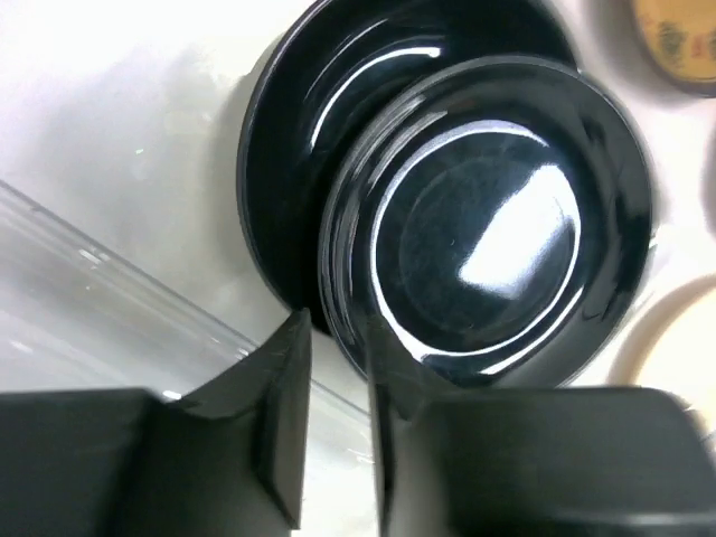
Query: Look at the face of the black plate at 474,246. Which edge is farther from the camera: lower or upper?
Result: lower
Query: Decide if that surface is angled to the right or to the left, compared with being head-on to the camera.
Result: right
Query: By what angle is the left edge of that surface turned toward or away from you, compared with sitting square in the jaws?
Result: 14° toward
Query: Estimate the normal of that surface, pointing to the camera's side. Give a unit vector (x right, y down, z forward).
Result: (0.24, 0.27, -0.93)
